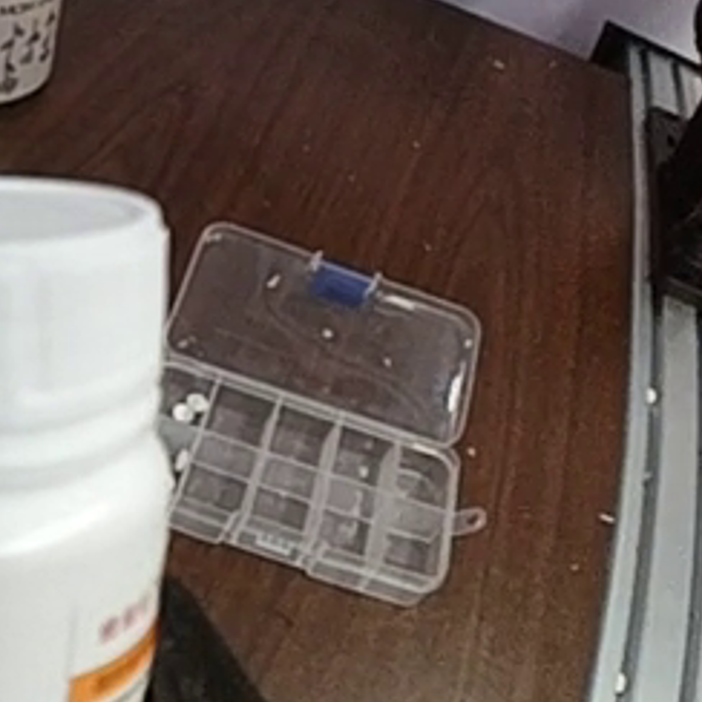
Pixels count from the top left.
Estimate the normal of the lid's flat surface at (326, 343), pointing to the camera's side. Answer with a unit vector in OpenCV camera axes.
[0.31, -0.66, -0.68]
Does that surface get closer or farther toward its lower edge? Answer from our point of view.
closer
